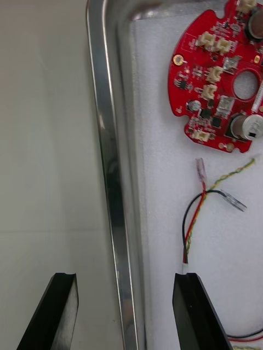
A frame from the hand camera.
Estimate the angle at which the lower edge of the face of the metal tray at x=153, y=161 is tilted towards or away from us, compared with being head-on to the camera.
away by 8 degrees
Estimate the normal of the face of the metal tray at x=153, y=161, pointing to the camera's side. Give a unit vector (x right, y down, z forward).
[-0.03, 0.21, -0.98]
